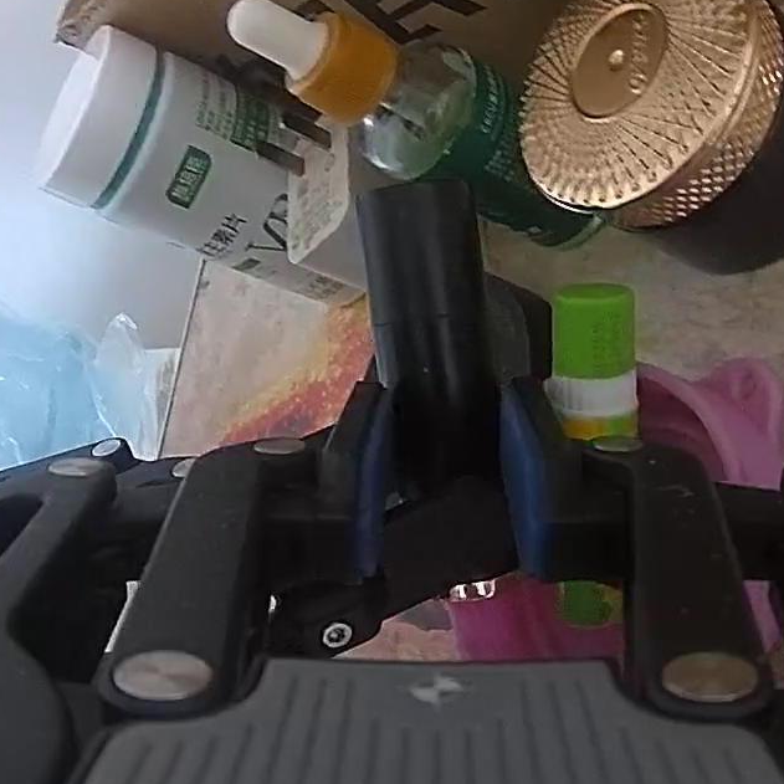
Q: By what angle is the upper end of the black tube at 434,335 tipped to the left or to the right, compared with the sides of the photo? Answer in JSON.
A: {"direction": "left", "degrees": 7}
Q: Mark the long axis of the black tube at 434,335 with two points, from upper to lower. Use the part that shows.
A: 414,182 and 454,488
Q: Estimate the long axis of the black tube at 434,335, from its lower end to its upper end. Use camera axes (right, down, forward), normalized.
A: [-0.12, -0.99, -0.02]
